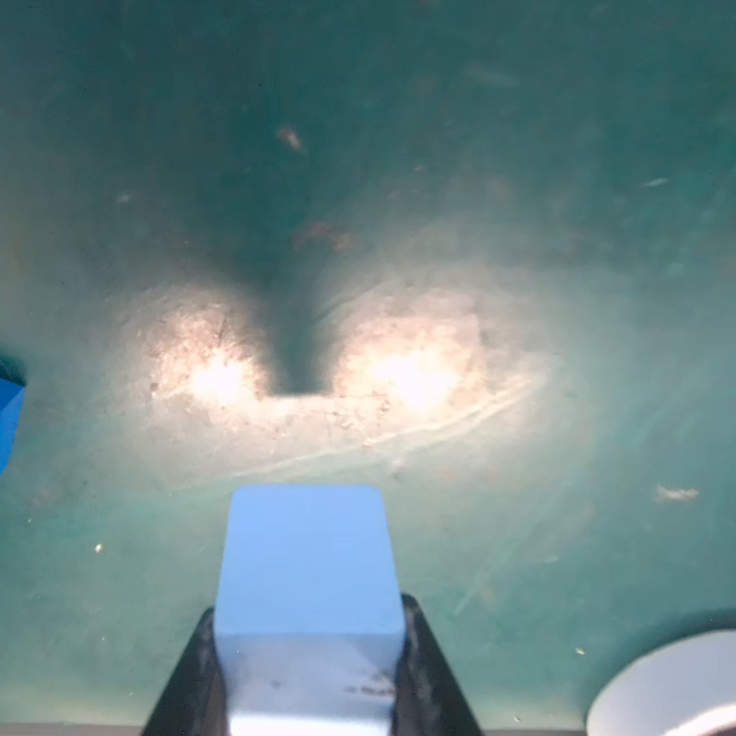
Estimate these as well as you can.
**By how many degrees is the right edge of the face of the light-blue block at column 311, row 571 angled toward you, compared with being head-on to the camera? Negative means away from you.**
-4

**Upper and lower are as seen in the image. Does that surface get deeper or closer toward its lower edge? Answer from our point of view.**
Closer

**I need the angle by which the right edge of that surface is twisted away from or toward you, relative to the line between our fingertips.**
2° away from me

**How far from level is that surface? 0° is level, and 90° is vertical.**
84°

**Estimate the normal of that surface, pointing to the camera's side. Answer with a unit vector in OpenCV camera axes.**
x=0.12, y=-0.83, z=-0.54

